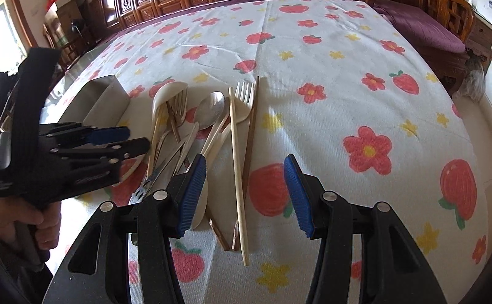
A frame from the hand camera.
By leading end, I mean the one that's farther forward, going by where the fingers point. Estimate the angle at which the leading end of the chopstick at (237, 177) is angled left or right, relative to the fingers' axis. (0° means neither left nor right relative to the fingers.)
6° left
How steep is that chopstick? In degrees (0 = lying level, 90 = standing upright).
1°
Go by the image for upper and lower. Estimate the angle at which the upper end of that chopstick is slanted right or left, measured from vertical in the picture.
5° left
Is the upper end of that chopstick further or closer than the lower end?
further
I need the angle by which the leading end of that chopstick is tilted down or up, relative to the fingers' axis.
33° up
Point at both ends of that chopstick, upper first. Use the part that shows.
(231, 87) and (246, 265)
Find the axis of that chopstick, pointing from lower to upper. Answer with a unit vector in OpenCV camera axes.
x=-0.10, y=-0.86, z=0.50
